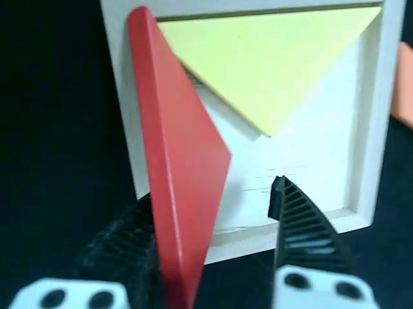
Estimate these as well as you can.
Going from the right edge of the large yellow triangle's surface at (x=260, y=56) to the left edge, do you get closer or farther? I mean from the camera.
Closer
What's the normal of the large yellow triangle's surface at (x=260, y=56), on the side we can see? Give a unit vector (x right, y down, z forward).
x=0.25, y=0.33, z=-0.91
